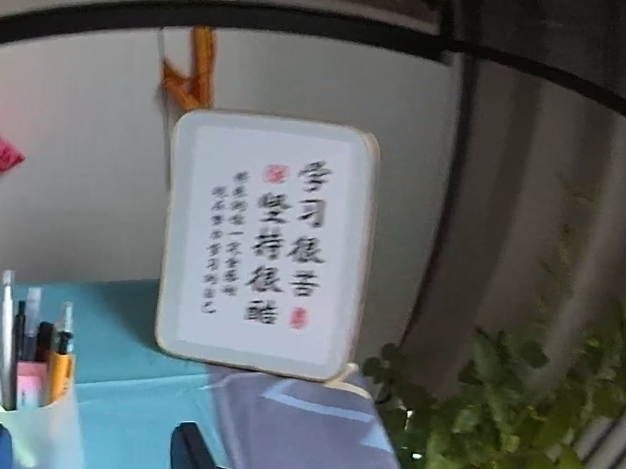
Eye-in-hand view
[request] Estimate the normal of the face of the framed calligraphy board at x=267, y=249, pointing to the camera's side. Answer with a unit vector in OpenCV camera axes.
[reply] [0.11, 0.00, -0.99]
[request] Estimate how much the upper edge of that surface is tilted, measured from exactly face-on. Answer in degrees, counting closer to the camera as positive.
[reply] 2
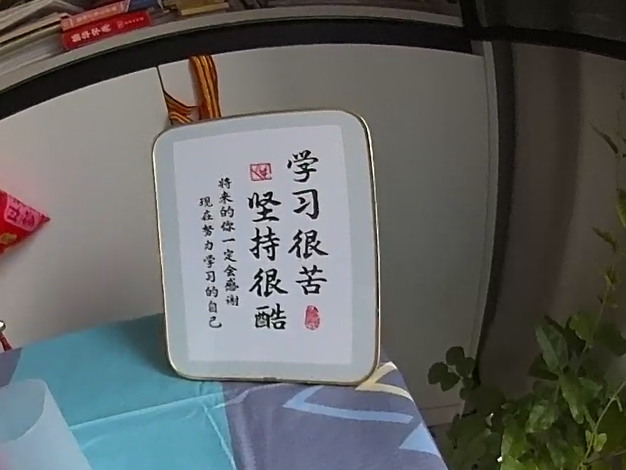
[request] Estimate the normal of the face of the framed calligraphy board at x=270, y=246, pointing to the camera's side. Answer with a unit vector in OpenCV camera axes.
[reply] [-0.10, -0.07, -0.99]
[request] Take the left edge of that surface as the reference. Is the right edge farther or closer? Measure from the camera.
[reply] Closer.
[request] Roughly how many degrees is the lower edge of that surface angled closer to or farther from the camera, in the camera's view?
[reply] Closer to the camera by 2°.
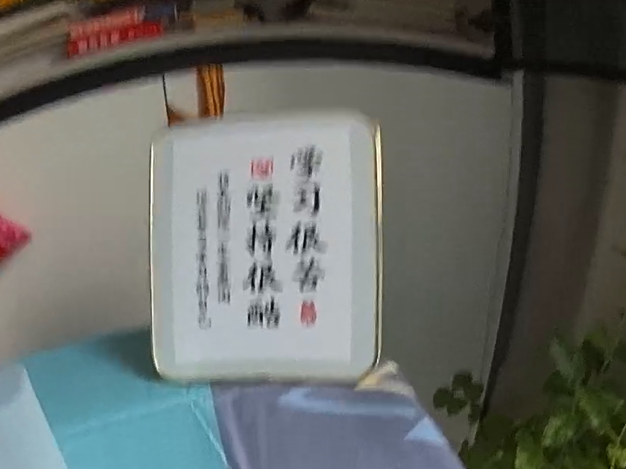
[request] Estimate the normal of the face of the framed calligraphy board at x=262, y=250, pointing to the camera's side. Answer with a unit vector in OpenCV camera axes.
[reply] [-0.09, -0.19, -0.98]
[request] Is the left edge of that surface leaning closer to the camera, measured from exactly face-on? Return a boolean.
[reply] False
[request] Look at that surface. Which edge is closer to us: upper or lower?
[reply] The lower edge.
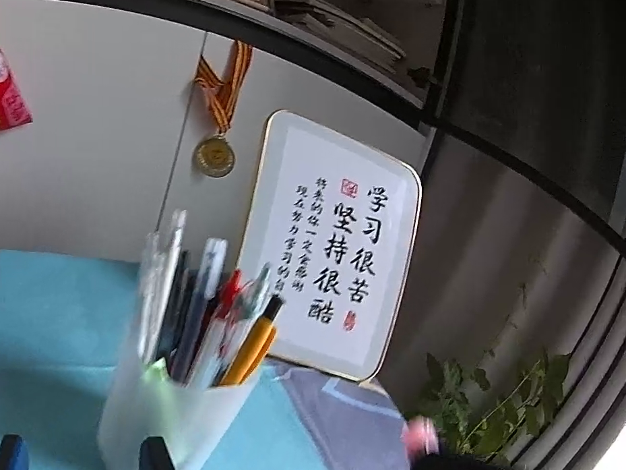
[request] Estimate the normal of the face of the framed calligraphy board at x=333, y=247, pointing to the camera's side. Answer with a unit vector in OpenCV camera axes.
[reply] [0.41, -0.05, -0.91]
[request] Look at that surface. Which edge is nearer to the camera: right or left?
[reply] The left edge.
